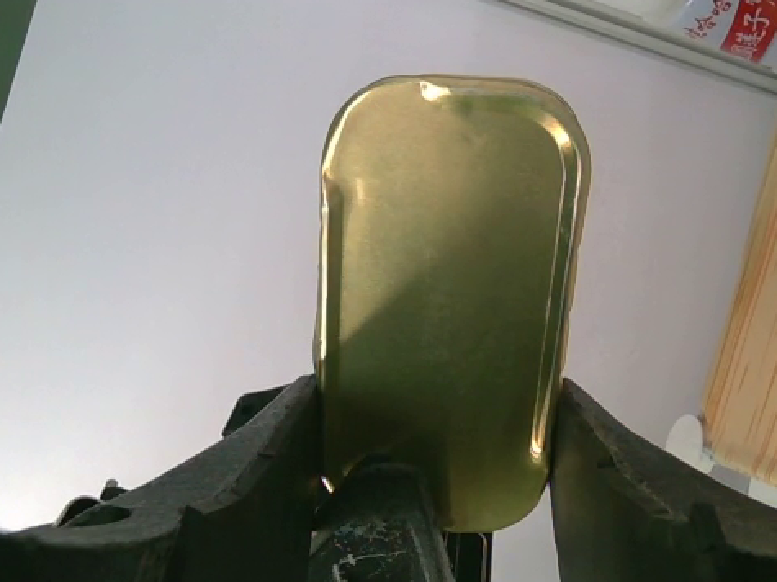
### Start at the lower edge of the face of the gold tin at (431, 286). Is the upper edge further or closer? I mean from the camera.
Closer

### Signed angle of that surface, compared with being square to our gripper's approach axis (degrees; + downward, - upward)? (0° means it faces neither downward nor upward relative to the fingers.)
-34

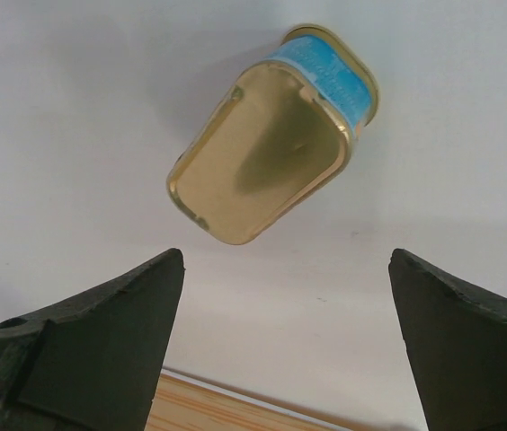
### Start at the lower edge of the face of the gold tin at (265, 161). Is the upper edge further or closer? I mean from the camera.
Closer

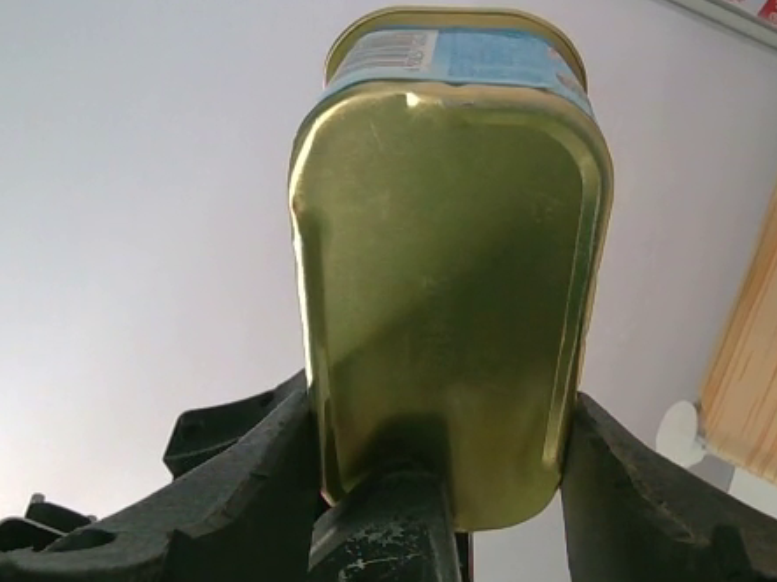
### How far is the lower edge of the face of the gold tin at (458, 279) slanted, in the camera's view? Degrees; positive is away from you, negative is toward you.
24

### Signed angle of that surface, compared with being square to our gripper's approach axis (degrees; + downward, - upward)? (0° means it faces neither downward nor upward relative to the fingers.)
-23

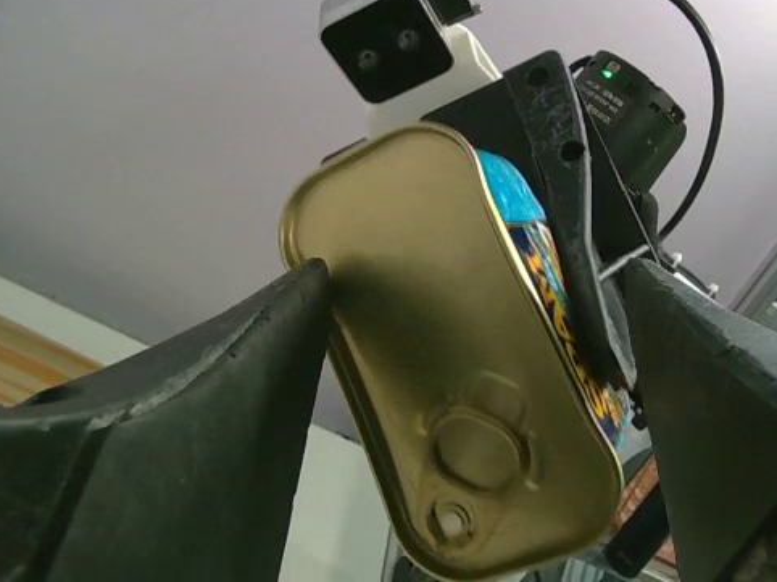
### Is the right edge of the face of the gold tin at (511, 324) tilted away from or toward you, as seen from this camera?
Toward

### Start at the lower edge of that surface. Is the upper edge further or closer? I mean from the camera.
Closer

